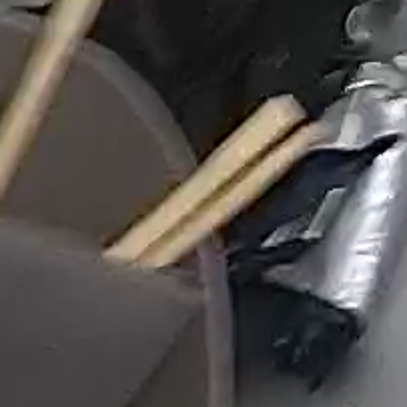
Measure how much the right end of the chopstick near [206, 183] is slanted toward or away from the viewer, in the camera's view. away by 5°
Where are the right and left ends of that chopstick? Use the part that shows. [296, 100] and [113, 264]
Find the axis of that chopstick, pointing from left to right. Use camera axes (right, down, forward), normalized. (0.78, -0.62, 0.07)
